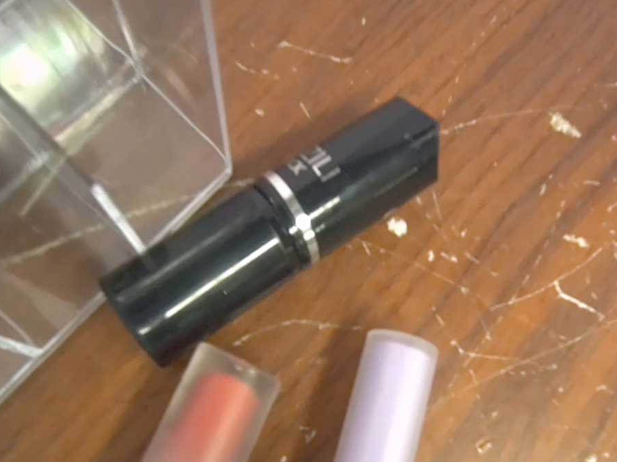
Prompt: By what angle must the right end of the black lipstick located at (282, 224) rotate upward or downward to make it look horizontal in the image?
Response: turn it downward by 35°

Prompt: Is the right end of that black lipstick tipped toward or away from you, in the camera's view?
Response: away from me

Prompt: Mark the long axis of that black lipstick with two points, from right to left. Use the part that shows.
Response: (435, 118) and (129, 331)

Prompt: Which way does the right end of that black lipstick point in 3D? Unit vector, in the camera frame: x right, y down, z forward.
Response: (0.81, -0.53, 0.25)

